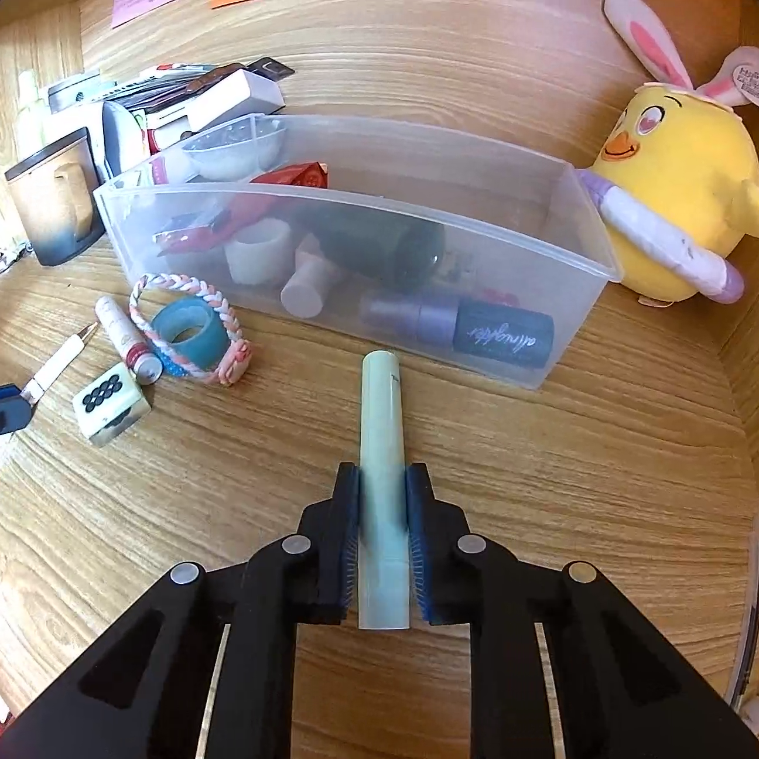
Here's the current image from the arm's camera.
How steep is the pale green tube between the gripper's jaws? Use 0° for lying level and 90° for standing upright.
0°.

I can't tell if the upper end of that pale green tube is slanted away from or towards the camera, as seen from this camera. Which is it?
Away.

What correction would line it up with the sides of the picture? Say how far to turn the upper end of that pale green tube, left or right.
Turn it right by 1°.

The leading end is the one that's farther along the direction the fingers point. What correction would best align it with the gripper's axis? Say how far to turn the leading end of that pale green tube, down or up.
Turn it down by 38°.

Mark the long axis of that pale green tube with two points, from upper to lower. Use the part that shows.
<379, 351> and <384, 629>

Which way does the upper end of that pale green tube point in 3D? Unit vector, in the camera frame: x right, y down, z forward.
x=-0.01, y=-0.78, z=0.62

